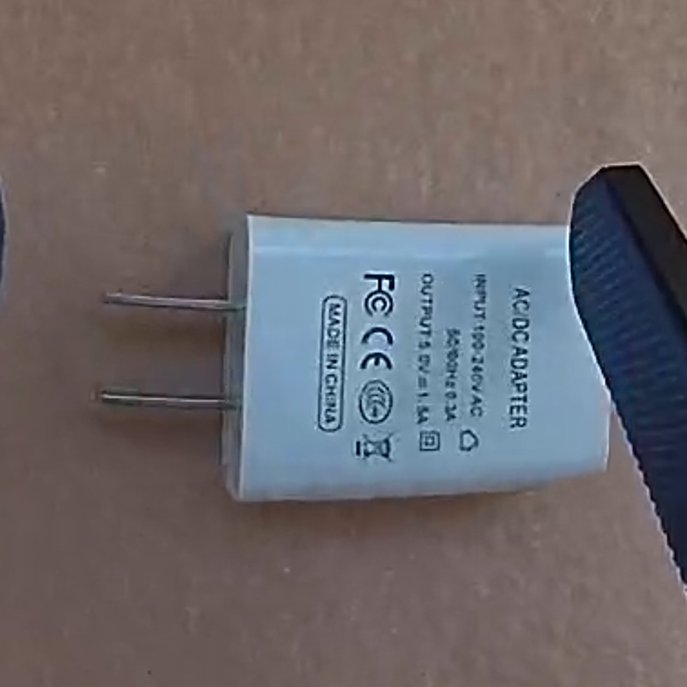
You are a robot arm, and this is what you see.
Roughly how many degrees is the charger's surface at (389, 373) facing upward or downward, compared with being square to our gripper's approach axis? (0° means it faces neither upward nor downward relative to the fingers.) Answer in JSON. {"direction": "up", "degrees": 34}
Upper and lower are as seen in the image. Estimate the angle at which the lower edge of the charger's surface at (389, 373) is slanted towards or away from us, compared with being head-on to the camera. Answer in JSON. {"direction": "away", "degrees": 7}
